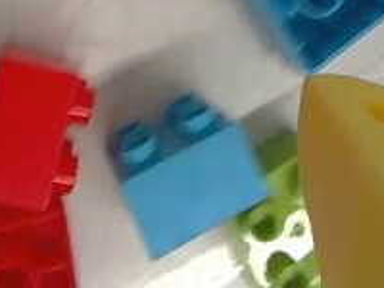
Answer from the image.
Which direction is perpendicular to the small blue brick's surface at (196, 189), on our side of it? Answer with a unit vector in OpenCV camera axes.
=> (0.22, 0.22, -0.95)
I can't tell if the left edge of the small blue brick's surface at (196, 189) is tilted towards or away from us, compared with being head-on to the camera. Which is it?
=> Towards us
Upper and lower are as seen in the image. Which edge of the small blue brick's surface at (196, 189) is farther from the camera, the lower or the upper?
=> The lower edge
